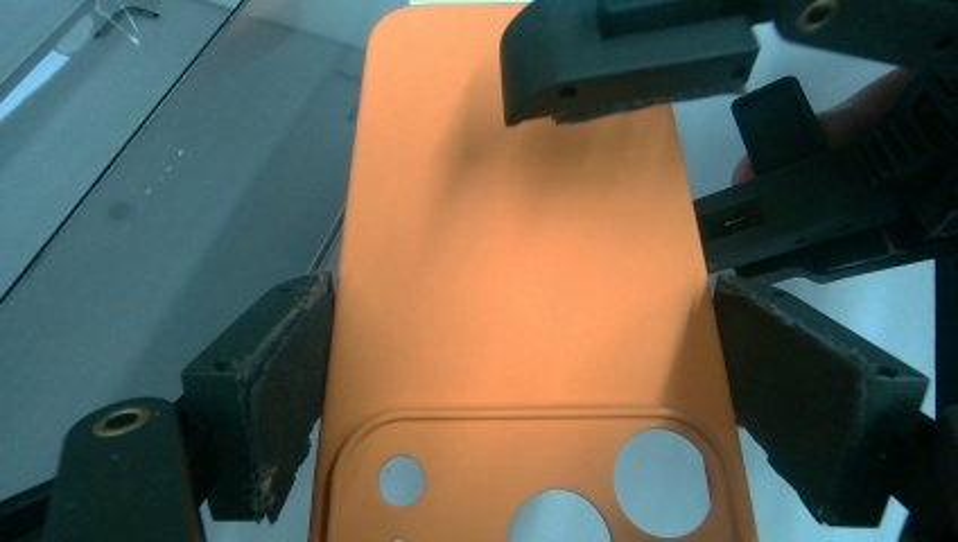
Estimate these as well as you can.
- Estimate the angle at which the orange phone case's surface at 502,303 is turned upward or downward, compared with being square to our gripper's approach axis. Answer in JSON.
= {"direction": "up", "degrees": 41}
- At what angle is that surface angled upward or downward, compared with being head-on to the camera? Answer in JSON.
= {"direction": "up", "degrees": 20}
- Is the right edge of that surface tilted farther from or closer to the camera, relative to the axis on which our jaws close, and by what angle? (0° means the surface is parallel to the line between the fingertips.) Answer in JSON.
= {"direction": "none", "degrees": 0}
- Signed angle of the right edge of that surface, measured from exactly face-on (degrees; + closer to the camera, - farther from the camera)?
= -3
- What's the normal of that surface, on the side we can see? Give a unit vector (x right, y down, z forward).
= [0.00, -0.40, -0.92]
